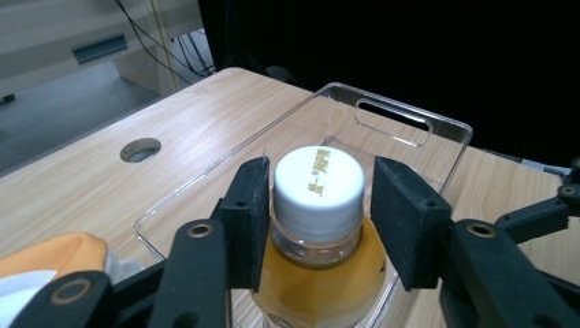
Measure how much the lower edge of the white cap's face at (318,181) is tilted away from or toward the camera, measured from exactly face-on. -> toward by 42°
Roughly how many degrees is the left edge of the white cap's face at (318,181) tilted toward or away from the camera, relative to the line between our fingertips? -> 0°
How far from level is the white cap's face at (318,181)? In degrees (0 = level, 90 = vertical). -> 3°
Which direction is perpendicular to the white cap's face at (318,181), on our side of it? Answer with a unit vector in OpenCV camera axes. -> x=-0.01, y=-0.71, z=-0.71
